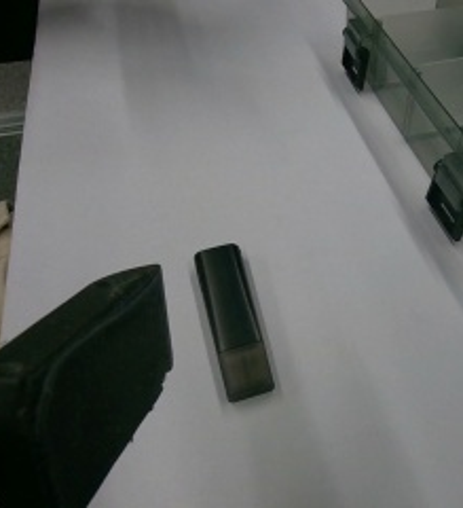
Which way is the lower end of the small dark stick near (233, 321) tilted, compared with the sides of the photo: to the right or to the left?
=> Right
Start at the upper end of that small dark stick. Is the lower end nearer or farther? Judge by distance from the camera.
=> Nearer
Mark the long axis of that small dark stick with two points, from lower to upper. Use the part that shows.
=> (253, 396) and (213, 247)
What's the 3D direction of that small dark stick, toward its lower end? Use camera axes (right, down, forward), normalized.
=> (0.22, 0.79, -0.58)
